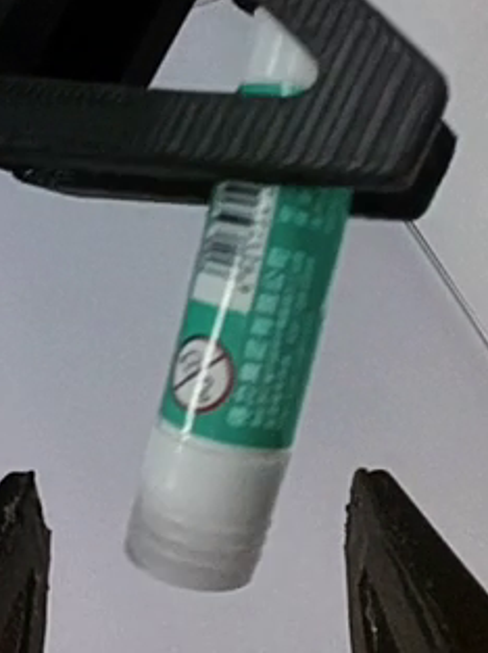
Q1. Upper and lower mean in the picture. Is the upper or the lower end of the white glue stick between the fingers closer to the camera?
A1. upper

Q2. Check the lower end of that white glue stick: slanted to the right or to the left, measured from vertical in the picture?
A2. left

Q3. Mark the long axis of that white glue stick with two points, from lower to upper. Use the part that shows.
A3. (187, 588) and (281, 176)

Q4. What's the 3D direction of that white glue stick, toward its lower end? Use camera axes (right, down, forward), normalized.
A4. x=-0.21, y=0.97, z=0.11

